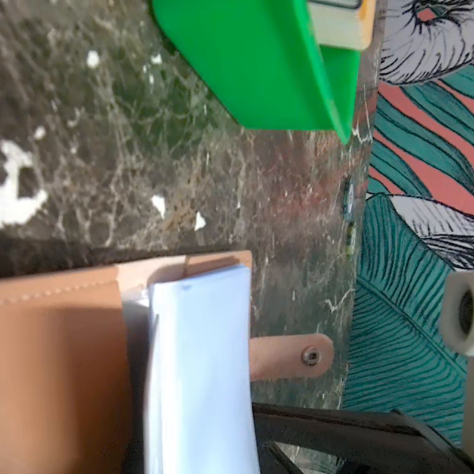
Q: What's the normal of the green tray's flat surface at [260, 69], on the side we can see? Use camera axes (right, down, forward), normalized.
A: x=-0.26, y=0.96, z=-0.09
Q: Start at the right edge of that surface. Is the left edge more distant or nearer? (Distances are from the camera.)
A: more distant
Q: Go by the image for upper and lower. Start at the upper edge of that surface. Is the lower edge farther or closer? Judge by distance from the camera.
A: farther
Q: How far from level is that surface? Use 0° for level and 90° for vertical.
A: 78 degrees
